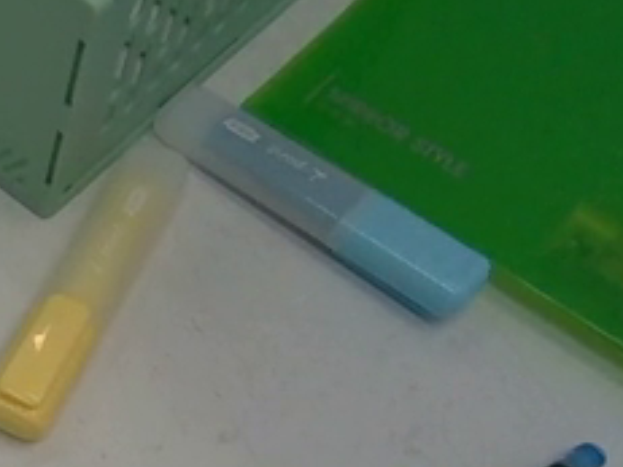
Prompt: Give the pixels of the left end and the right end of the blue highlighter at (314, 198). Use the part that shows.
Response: (166, 104) and (469, 298)

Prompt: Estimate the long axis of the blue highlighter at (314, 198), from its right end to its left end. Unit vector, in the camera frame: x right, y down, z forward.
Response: x=-0.80, y=-0.58, z=0.15

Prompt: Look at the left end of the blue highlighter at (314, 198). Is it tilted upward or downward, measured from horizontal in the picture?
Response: up

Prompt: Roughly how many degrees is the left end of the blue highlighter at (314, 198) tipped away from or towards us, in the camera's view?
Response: away by 10°

